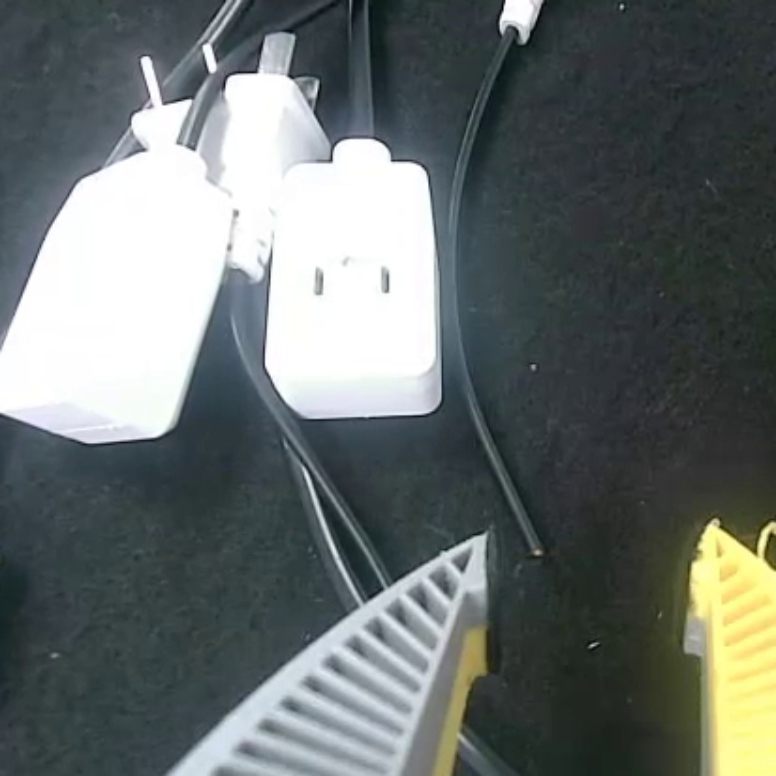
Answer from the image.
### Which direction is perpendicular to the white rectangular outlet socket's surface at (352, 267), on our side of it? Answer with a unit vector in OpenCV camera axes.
x=-0.14, y=-0.44, z=-0.89

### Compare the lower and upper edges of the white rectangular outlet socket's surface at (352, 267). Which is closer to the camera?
lower

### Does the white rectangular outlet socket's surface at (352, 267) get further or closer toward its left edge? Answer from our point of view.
further

